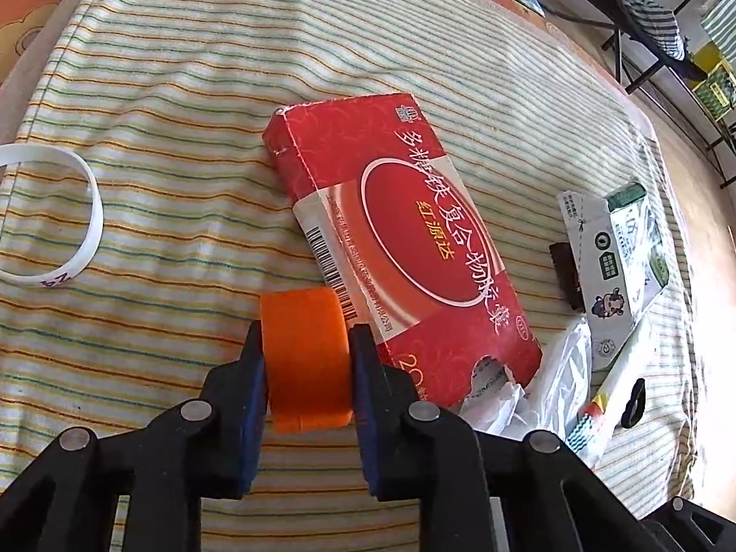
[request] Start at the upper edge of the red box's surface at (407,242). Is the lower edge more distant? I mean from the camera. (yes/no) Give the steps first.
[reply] Normal (right, down, forward): (0.46, -0.25, -0.85)
Result: No
